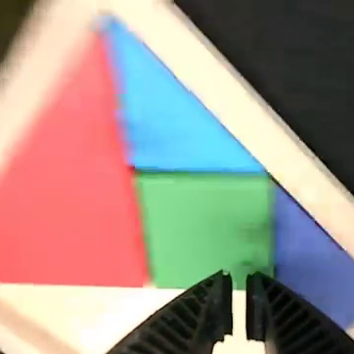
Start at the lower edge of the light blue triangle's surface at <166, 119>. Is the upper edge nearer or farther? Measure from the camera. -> Nearer
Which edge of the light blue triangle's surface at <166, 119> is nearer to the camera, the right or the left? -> Right
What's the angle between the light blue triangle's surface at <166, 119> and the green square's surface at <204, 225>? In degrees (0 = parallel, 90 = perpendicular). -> 2°
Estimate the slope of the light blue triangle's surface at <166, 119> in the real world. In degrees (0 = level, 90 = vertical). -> 2°
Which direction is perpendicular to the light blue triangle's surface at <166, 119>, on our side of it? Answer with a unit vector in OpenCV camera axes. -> [-0.17, 0.38, -0.91]
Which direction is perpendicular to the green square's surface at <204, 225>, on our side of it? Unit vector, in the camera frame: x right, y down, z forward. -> [-0.19, 0.40, -0.89]
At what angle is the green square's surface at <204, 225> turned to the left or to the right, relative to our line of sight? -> Left by 9°
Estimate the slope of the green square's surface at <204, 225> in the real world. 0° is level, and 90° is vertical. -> 2°
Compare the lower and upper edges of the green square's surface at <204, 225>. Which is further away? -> Lower
